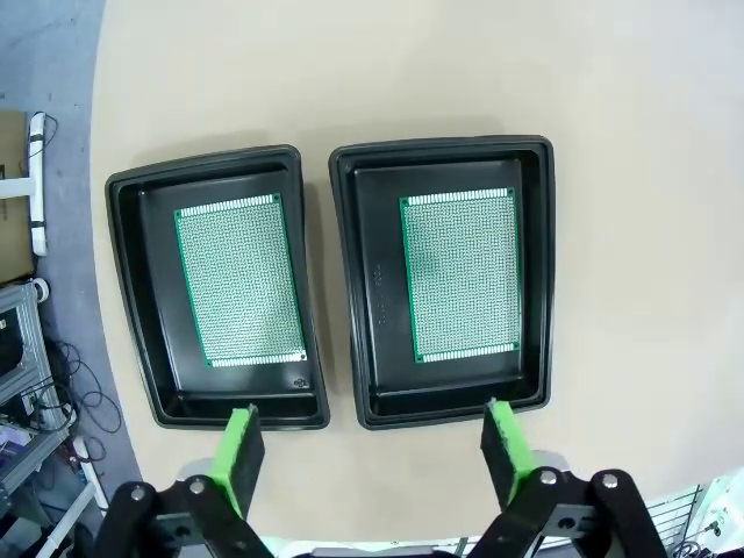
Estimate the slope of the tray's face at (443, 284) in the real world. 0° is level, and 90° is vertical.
1 degree
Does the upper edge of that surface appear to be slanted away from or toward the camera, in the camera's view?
toward
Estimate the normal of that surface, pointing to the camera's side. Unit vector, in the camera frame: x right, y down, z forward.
x=0.00, y=0.25, z=-0.97
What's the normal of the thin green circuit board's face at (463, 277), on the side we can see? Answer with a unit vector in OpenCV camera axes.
x=0.01, y=0.26, z=-0.96
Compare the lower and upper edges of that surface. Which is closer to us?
upper
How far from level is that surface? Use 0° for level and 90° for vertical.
2 degrees
